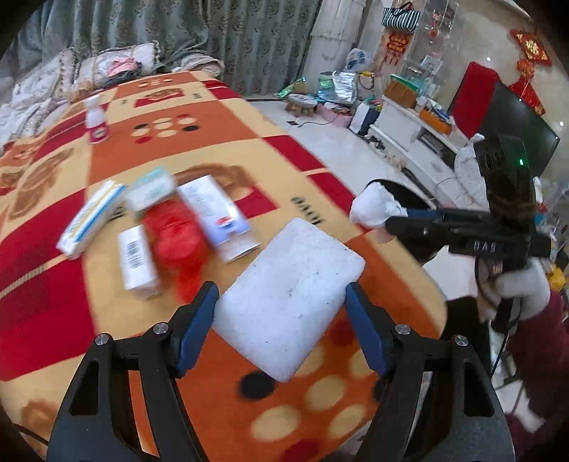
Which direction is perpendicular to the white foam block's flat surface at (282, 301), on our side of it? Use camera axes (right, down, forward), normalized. [0.05, -0.50, -0.86]
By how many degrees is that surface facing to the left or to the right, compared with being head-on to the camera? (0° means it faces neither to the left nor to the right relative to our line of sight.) right by 2°
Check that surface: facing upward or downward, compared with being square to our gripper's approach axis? up
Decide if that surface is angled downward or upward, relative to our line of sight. up
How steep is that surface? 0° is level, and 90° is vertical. 13°
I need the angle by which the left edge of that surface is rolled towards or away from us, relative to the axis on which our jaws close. towards by 1°
